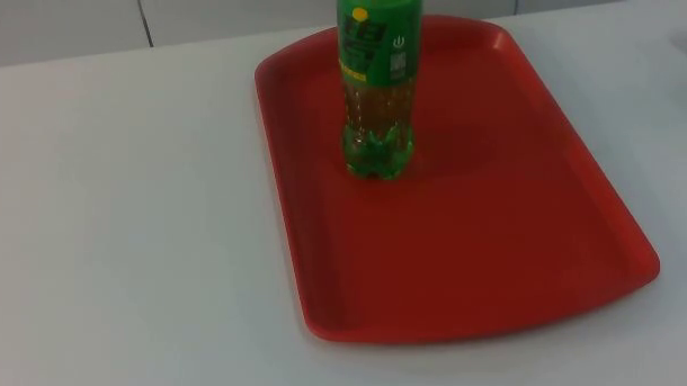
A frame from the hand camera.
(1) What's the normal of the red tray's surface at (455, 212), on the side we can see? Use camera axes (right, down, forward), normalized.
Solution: (-0.03, -0.73, -0.68)
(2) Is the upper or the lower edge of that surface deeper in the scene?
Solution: the upper edge
